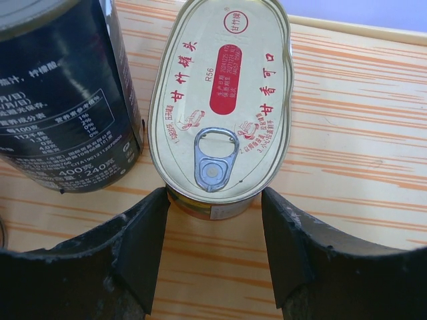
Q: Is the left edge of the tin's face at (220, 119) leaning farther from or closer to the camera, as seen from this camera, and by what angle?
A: 6 degrees closer
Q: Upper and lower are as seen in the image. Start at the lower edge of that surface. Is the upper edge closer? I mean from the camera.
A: No
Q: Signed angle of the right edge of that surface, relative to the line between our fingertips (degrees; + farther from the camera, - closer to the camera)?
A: 5
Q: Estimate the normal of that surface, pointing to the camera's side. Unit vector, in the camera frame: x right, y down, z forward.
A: [0.06, -0.40, -0.91]
